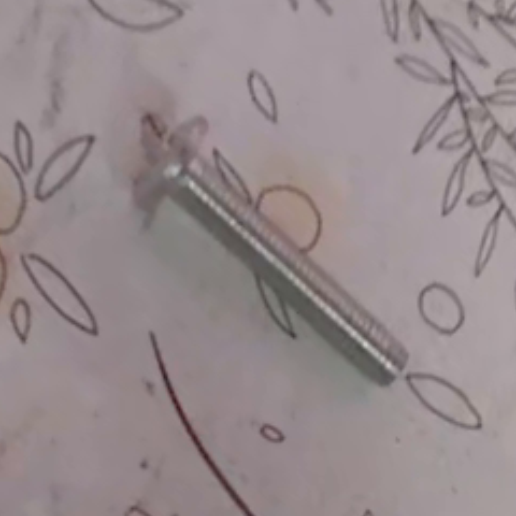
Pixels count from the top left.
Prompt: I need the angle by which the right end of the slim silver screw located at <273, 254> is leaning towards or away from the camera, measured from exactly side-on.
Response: 14 degrees away

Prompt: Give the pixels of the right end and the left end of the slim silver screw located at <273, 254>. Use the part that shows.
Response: <401, 375> and <138, 126>

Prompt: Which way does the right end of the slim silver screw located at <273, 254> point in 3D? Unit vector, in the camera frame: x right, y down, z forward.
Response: [0.74, 0.63, 0.23]

